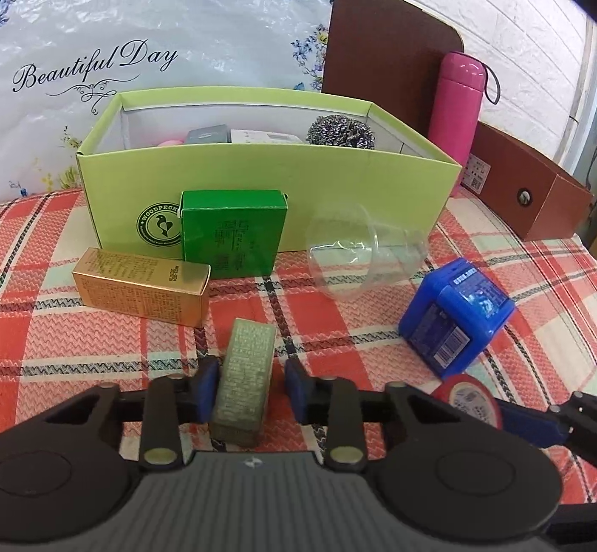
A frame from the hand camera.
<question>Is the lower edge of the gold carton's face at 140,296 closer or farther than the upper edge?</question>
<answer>Farther.</answer>
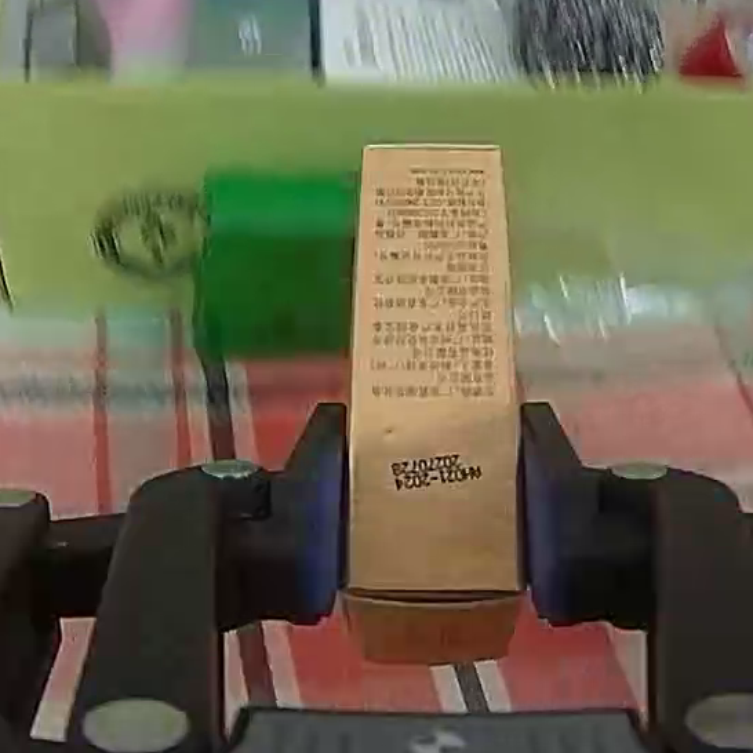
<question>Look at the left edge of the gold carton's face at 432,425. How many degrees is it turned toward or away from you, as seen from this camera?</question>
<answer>3 degrees away from me.</answer>
